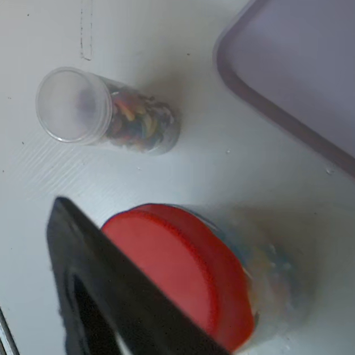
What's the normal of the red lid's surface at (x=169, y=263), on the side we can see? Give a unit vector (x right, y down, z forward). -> [-0.40, 0.02, -0.92]
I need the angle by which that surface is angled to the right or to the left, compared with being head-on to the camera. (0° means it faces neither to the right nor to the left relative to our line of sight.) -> left by 26°
